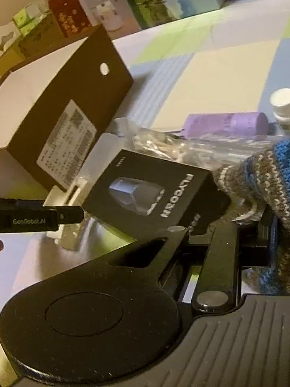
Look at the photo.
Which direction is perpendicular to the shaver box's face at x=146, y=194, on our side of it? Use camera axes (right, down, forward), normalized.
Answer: (-0.54, -0.55, -0.64)
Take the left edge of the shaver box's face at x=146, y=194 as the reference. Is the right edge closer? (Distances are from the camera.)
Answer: Yes.
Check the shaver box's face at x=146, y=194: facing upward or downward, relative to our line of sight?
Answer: Up.
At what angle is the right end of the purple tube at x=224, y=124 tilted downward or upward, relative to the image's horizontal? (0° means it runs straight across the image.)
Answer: 1 deg up.
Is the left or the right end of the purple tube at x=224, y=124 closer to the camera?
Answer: Right.
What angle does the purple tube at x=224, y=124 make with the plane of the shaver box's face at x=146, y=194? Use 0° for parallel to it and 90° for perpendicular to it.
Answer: 9 deg.
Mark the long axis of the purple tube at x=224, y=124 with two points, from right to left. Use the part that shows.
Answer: x=268, y=123 and x=181, y=124
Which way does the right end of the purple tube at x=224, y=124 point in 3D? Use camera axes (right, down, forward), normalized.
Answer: (0.54, 0.14, -0.83)
